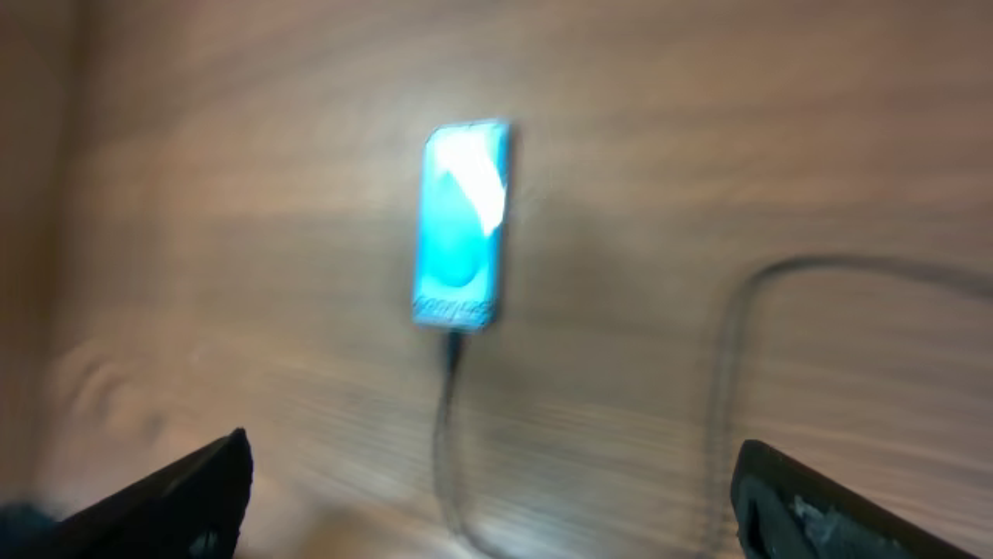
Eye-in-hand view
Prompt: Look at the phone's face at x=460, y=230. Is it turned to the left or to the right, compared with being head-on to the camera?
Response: to the left

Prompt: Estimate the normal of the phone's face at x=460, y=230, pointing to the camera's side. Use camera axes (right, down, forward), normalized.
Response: (-0.52, -0.06, -0.85)

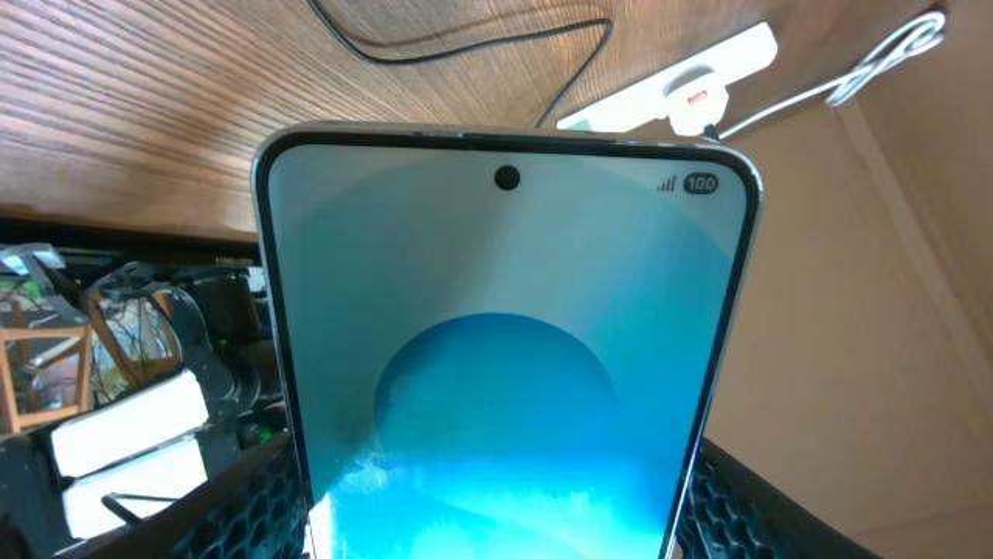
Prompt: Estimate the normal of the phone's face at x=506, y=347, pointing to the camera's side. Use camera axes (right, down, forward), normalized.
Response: (-0.03, 0.37, -0.93)

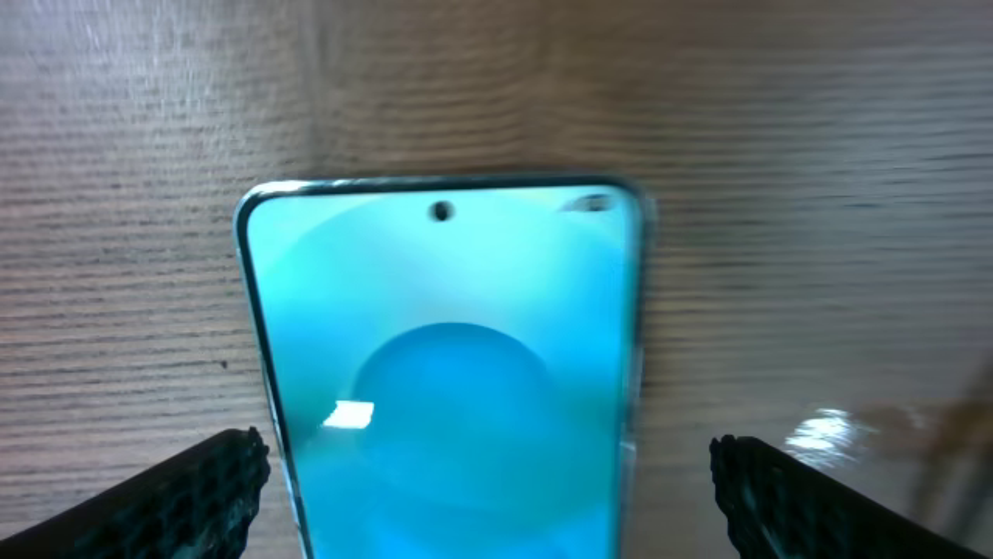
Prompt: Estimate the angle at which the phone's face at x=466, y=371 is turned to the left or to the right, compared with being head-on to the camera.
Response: 0 deg

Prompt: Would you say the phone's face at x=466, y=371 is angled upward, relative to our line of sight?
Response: nope

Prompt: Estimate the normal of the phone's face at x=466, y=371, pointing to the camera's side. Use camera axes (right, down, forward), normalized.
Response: (0.06, 0.30, -0.95)

